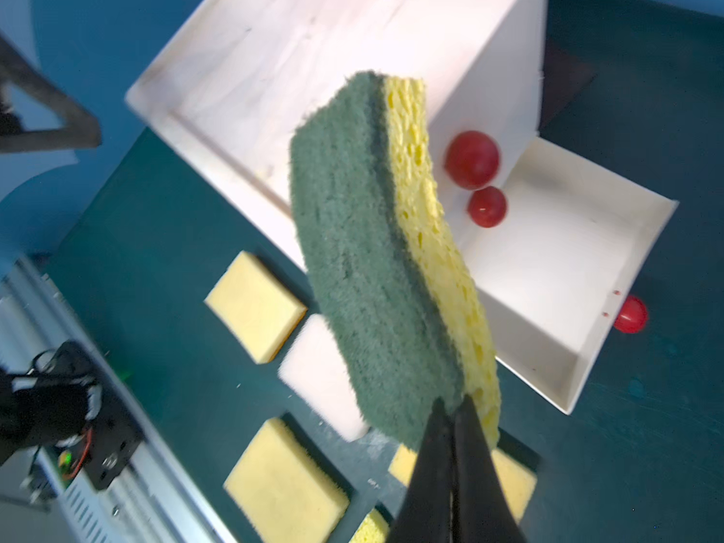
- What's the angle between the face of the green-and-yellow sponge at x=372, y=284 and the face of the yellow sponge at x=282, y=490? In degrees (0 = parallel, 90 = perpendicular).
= 29 degrees
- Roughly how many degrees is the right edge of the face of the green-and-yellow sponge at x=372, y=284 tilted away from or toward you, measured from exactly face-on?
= Toward by 47 degrees
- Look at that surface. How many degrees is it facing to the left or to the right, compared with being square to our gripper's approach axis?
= Left by 35 degrees
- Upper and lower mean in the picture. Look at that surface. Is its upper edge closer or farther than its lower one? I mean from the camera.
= Closer
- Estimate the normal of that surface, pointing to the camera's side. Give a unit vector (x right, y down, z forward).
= (-0.74, 0.16, -0.65)
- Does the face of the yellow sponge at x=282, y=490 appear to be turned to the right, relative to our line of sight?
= No
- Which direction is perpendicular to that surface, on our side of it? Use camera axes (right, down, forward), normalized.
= (-0.48, -0.22, -0.85)
